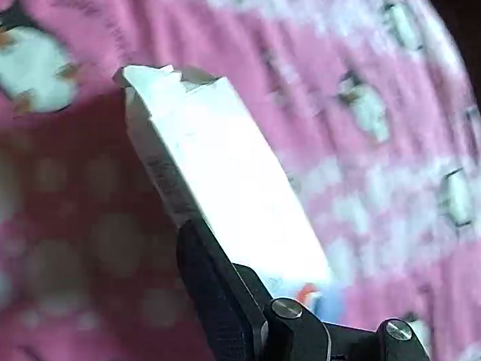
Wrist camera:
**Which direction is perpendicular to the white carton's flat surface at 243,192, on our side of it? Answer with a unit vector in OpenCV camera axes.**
[0.65, -0.25, -0.72]

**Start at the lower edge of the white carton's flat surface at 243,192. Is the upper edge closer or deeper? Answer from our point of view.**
deeper

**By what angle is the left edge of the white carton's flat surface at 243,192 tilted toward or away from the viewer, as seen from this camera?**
42° toward the viewer

